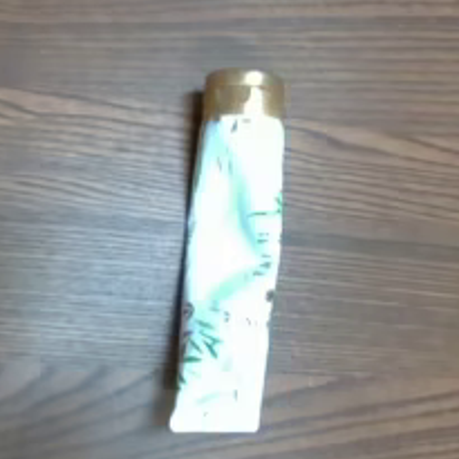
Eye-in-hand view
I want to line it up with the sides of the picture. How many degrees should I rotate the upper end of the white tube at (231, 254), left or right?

turn it left by 4 deg

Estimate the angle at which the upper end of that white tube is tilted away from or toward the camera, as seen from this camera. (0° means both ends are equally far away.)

away from the camera by 5 deg

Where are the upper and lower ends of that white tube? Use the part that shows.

(245, 70) and (217, 435)

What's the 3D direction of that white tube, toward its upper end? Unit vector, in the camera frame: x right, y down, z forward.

(0.08, -0.99, 0.12)

